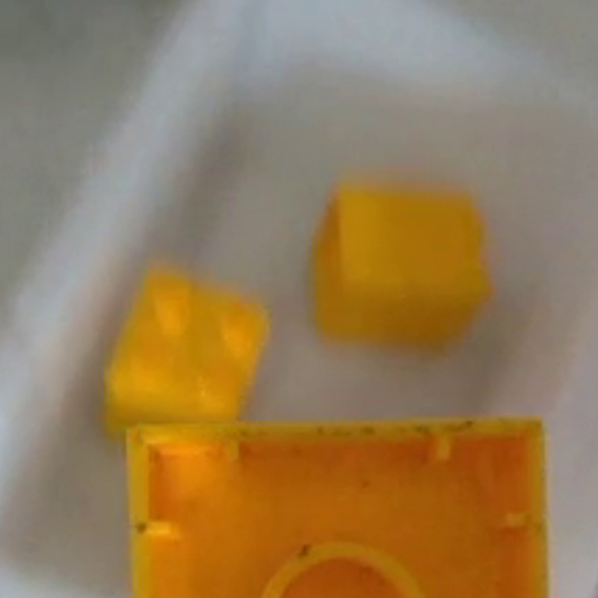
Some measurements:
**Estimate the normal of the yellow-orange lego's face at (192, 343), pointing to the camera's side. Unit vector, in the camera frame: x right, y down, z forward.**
x=0.30, y=-0.43, z=-0.85

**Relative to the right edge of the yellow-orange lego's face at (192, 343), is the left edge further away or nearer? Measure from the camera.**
Nearer.

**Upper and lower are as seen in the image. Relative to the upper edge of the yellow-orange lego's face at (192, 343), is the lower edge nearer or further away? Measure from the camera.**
Nearer.

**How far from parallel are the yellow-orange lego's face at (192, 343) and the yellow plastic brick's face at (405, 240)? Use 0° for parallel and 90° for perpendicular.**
9 deg.

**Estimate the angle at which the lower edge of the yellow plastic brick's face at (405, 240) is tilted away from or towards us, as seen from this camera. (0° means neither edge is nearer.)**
Towards by 29 deg.

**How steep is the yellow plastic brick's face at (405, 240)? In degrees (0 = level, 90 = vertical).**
5 deg.

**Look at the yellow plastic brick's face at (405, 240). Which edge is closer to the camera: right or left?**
Left.

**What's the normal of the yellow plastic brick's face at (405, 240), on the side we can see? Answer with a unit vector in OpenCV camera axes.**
x=0.14, y=-0.43, z=-0.89

